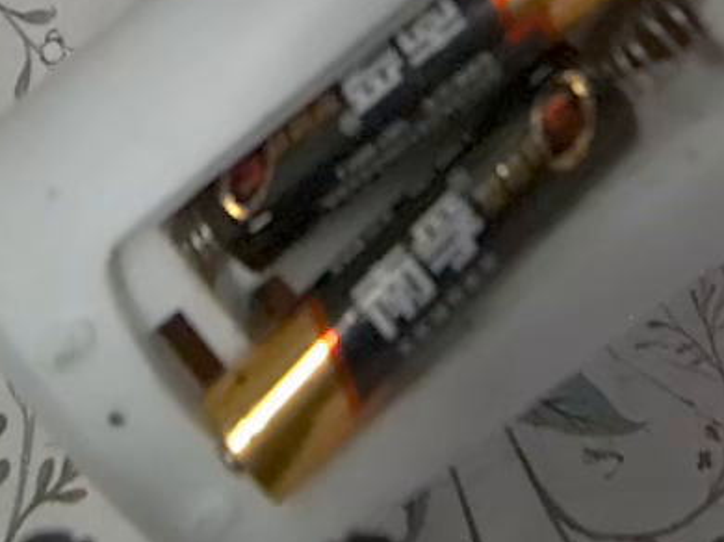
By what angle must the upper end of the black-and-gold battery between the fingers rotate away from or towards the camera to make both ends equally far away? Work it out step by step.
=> Ends: upper (x=609, y=80); lower (x=234, y=469)
Axis, lower to upper (right, down, forward): [0.73, -0.68, -0.04]
Result: 0 degrees.
